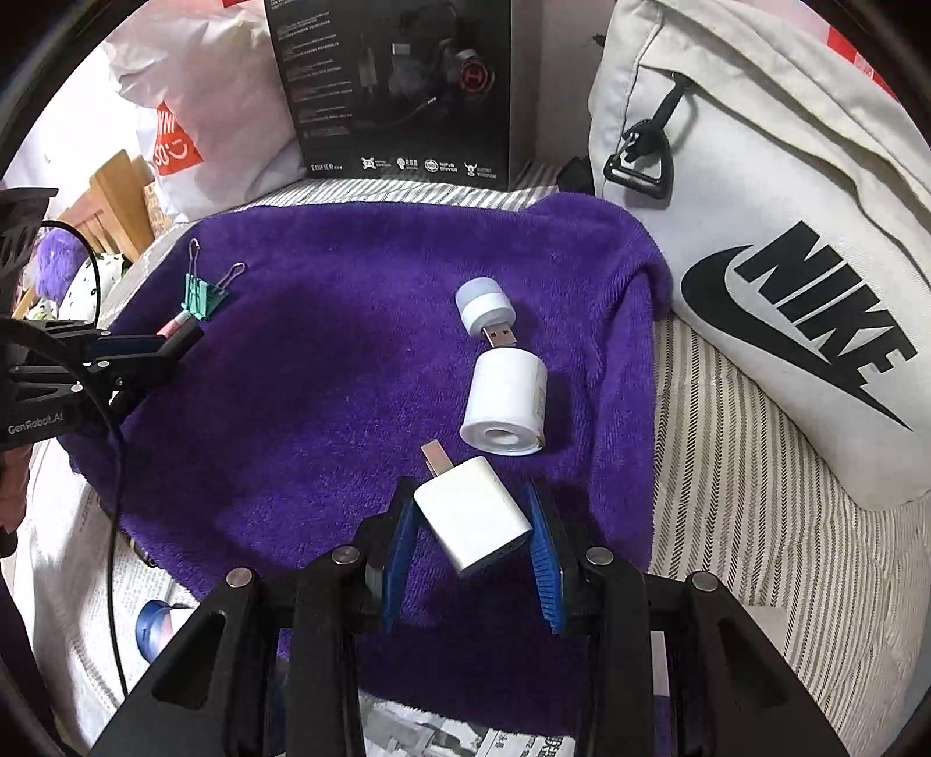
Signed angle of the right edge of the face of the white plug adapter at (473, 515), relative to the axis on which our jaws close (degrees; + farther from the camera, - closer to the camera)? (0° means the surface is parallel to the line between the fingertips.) -6
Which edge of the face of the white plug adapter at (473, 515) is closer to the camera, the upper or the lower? the lower edge
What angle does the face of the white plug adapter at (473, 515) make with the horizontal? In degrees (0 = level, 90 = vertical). 3°
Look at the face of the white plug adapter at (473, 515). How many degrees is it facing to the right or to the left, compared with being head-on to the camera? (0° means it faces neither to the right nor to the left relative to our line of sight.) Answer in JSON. {"direction": "left", "degrees": 6}
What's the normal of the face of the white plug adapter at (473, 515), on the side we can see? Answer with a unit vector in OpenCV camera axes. x=-0.11, y=-0.52, z=-0.85
